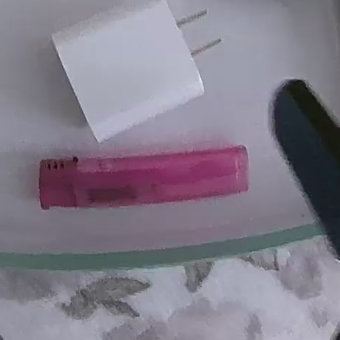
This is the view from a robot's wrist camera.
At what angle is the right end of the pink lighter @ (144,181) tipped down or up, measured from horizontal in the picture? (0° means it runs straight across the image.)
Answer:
5 degrees up.
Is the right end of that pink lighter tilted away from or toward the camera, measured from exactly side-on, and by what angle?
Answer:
2 degrees away from the camera.
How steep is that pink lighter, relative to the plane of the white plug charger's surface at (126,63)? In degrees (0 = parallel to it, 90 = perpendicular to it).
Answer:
4 degrees.
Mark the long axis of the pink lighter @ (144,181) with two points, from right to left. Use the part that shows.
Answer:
(249,166) and (38,186)
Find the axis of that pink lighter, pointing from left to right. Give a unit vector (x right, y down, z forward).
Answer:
x=0.99, y=-0.10, z=0.08
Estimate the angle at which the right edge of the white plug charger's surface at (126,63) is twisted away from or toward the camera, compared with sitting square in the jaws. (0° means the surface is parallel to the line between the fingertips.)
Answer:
1 degree away from the camera.
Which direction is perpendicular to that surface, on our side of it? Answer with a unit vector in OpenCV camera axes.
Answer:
x=0.17, y=0.18, z=-0.97
